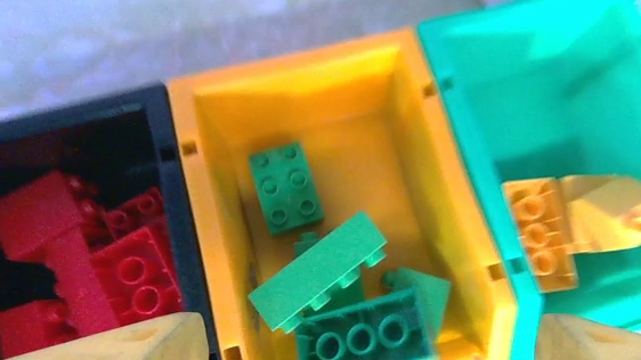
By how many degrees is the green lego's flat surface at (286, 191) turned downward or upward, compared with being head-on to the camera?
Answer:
13 degrees up.
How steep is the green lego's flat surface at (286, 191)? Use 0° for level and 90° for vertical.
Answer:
1 degree.
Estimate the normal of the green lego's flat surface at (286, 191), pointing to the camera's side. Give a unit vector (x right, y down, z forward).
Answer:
(0.00, -0.24, -0.97)
